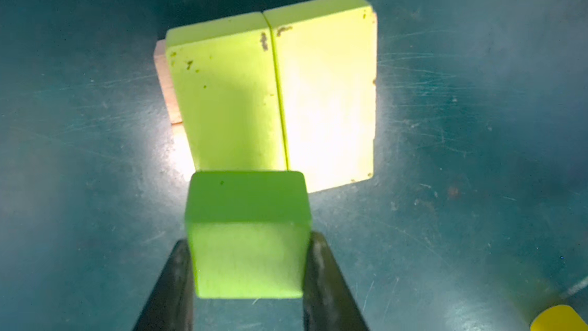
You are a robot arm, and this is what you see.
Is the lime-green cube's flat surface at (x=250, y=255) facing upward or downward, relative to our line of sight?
Downward.

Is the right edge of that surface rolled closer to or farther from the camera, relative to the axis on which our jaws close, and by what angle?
Closer to the camera by 2 degrees.

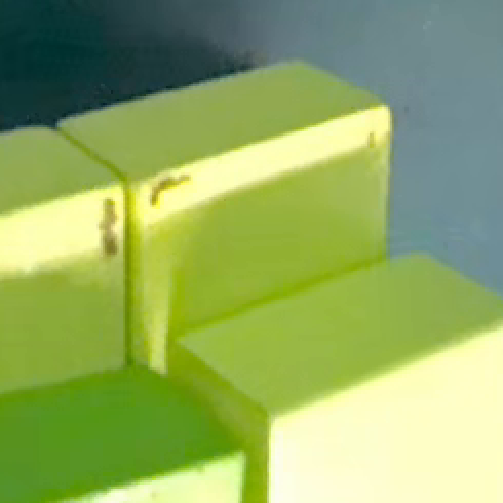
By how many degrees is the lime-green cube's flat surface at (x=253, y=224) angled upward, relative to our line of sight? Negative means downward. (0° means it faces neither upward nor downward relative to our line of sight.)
-17

